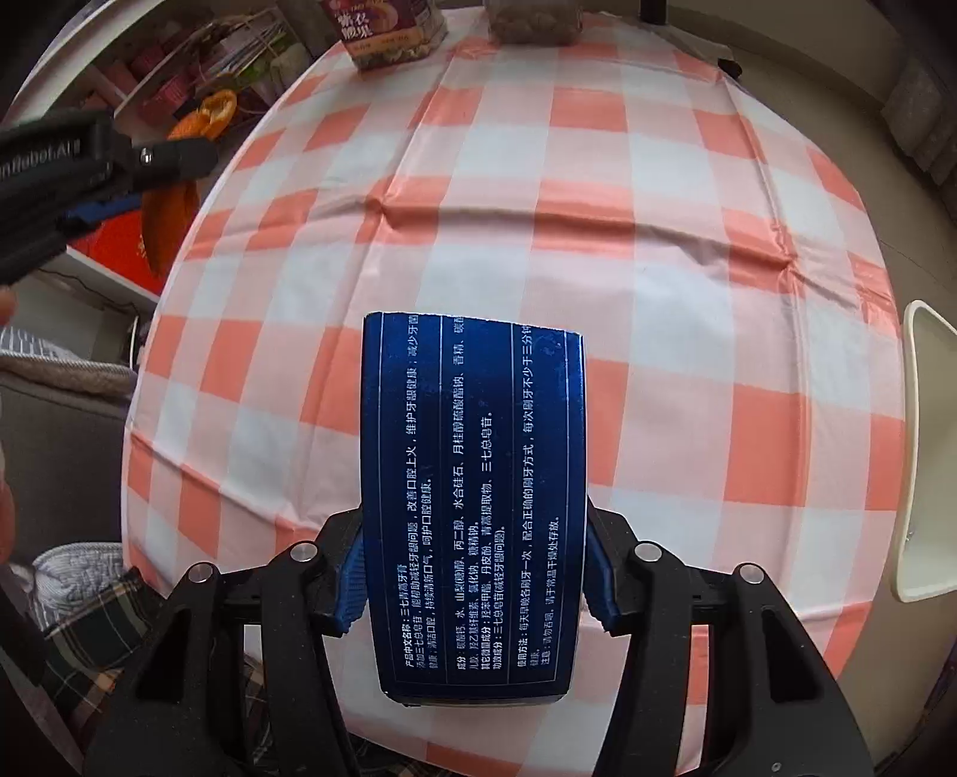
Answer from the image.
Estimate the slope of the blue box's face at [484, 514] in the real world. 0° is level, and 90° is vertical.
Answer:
16 degrees
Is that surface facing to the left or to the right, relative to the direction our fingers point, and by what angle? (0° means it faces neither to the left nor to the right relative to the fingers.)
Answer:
4 degrees to the right
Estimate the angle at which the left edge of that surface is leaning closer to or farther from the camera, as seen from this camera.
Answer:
5 degrees closer to the camera
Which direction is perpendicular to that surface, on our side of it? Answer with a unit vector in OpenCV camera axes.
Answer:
(0.07, -0.16, -0.99)
